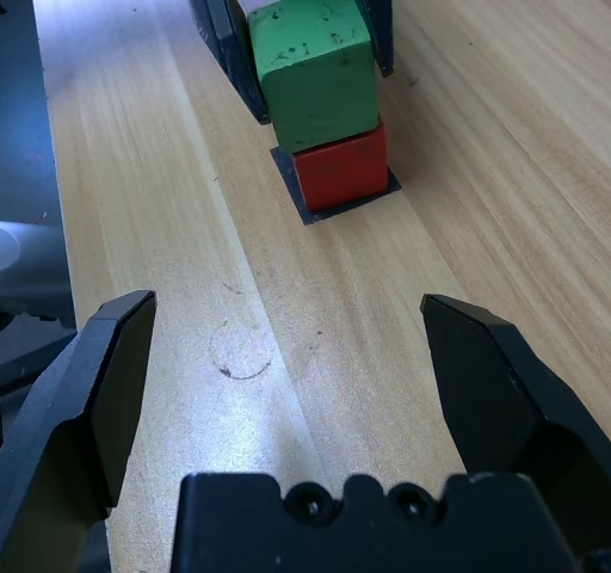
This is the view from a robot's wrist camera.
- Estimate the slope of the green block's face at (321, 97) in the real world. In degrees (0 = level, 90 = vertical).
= 87°
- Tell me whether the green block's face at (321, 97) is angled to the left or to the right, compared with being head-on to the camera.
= right
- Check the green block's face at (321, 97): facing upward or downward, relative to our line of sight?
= down
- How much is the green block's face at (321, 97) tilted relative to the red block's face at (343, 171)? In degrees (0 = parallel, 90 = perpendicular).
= 2°
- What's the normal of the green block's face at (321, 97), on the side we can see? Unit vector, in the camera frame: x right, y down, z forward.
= (0.15, 0.85, -0.51)
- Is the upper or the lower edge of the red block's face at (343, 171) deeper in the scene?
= lower
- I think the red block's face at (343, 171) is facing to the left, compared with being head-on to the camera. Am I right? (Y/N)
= N
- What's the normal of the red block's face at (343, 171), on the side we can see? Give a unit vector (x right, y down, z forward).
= (0.19, 0.85, -0.49)
